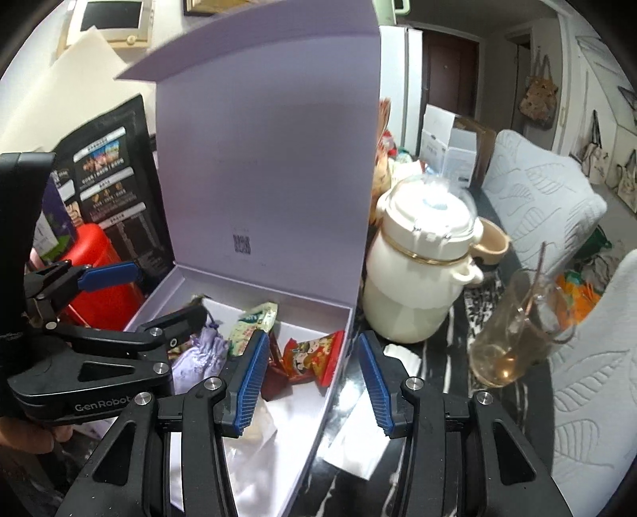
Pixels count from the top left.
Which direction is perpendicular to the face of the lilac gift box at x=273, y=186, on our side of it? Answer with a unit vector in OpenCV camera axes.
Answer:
x=-0.31, y=0.46, z=-0.83
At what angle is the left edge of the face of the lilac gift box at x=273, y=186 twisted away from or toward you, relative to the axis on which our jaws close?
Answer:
19 deg away
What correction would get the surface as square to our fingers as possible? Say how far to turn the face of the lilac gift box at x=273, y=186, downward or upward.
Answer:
turn it 17 deg up
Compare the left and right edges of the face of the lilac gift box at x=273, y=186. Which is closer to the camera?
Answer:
right
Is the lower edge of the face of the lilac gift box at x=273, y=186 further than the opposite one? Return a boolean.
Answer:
true
